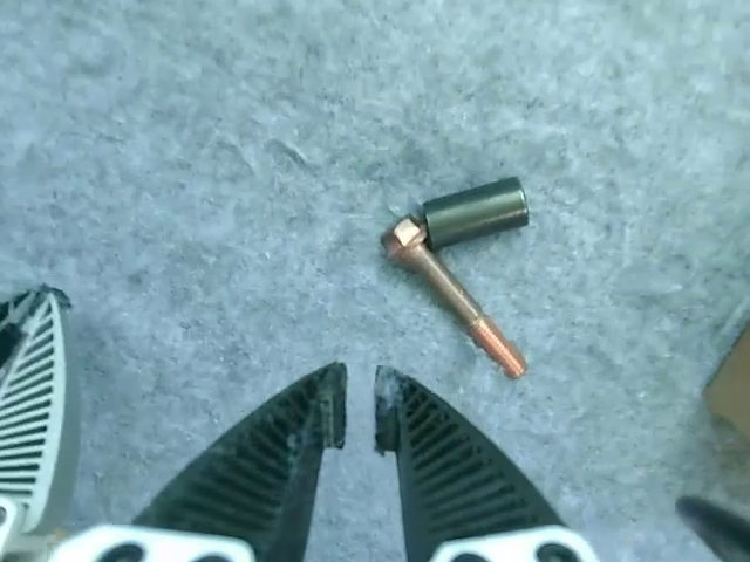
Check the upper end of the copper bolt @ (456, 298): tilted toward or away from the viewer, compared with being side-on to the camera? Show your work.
Ends: upper (393, 226); lower (522, 374)
Axis, lower to upper (right, down, forward): [-0.66, -0.72, -0.22]
Result: Toward

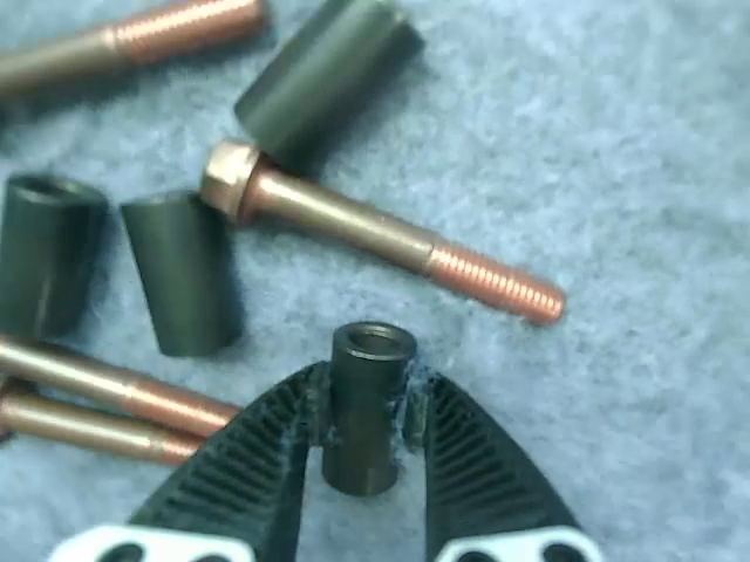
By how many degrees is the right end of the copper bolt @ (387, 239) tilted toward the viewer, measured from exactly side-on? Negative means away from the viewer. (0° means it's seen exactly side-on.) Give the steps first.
Ends: right (563, 310); left (206, 165)
Axis, left to right (right, down, forward): [0.93, 0.37, 0.08]
Result: -5

